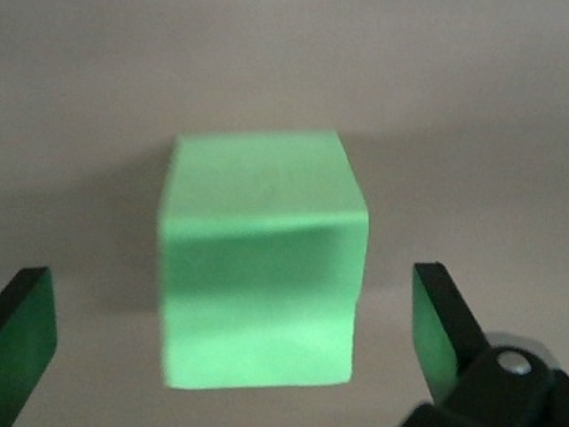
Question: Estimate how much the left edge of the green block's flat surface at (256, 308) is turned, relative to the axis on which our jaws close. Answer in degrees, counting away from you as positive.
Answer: -2

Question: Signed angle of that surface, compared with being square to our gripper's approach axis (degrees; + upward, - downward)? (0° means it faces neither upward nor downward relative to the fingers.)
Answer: -10

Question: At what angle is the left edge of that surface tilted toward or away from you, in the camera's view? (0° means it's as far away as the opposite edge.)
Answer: Toward me by 2 degrees

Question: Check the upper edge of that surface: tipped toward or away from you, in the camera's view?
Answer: Toward me

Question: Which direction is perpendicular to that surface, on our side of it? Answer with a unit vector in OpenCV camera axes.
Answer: [0.06, 0.53, -0.85]

